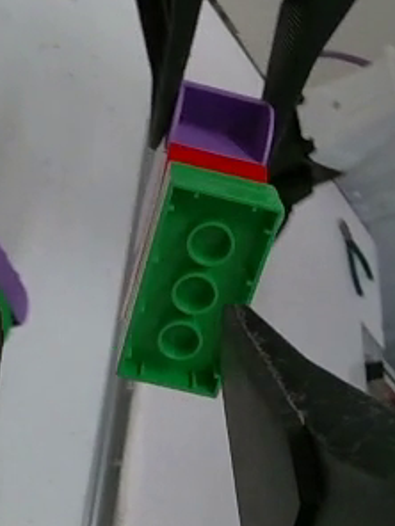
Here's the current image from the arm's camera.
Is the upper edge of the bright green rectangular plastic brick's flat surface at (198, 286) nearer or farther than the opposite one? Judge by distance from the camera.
nearer
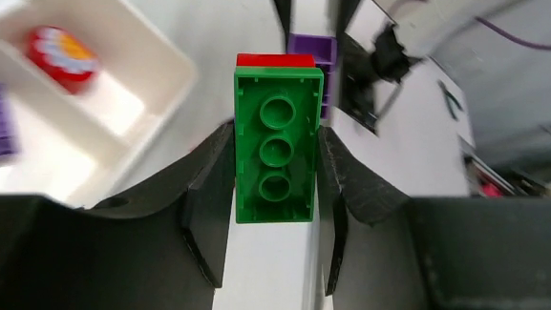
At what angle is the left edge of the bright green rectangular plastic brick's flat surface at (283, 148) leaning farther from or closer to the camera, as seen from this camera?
closer by 3 degrees
